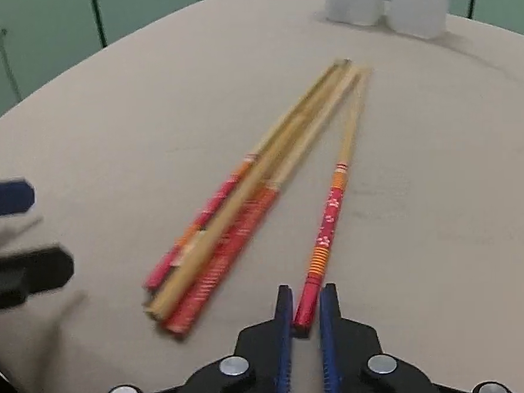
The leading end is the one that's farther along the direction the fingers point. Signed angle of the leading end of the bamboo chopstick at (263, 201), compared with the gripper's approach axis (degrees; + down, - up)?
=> -29
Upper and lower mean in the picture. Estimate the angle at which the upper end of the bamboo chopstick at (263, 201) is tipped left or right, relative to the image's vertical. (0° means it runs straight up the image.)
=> right by 35°
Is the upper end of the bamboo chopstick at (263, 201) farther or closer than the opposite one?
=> farther
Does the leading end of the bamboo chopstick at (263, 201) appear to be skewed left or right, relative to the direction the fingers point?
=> right
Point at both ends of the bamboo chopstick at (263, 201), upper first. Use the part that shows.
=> (358, 70) and (172, 334)
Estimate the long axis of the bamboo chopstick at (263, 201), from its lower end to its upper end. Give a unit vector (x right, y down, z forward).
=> x=0.45, y=-0.63, z=0.64
